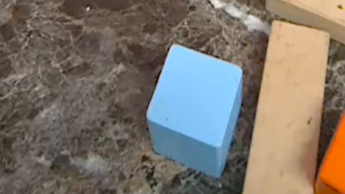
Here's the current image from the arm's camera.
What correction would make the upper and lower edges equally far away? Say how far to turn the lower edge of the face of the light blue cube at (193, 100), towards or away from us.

Turn it away from us by 22 deg

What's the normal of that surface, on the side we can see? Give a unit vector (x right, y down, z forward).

x=-0.07, y=-0.38, z=-0.92

